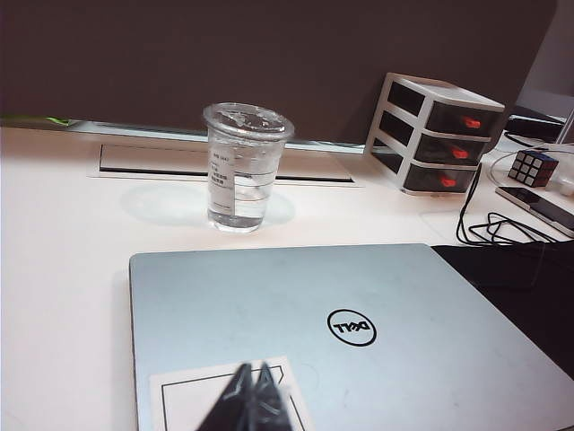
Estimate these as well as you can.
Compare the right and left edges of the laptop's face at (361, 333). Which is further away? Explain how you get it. Normal (right, down, forward): x=0.20, y=-0.86, z=-0.46
Result: the right edge
